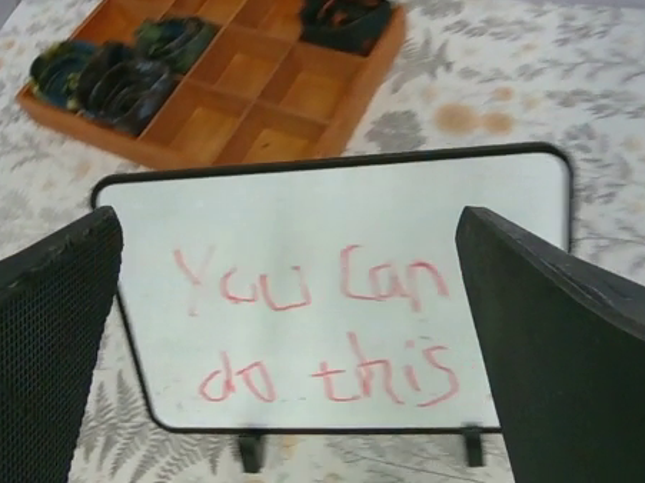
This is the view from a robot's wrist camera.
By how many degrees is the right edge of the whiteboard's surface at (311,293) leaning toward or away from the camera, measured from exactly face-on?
toward the camera by 8 degrees
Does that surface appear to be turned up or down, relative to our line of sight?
down
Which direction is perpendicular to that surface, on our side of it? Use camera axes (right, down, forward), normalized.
(-0.10, 0.48, -0.87)
